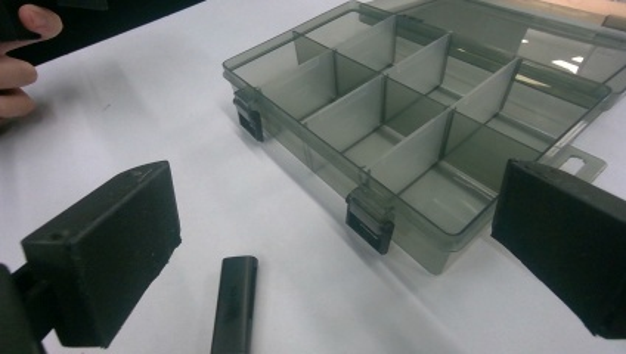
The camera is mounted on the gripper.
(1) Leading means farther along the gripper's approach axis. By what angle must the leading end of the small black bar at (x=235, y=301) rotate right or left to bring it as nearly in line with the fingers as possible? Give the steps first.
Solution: Ends: upper (x=240, y=255); lower (x=231, y=353)
Axis, lower to upper (right, down, forward): [-0.04, -0.79, 0.61]
Fingers: [-0.01, -0.31, 0.95]
Result: Turn it 3 deg right.
